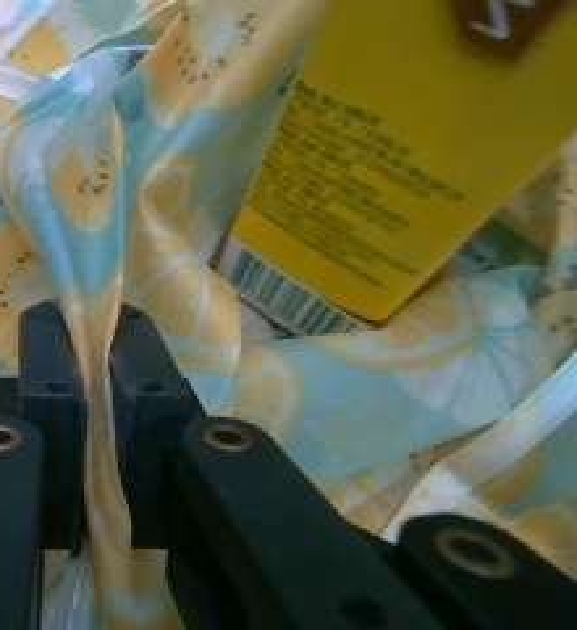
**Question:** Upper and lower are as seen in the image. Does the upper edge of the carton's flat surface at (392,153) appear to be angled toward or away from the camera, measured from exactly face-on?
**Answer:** toward the camera

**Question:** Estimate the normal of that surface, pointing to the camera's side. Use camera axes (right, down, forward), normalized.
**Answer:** [-0.44, 0.66, -0.60]

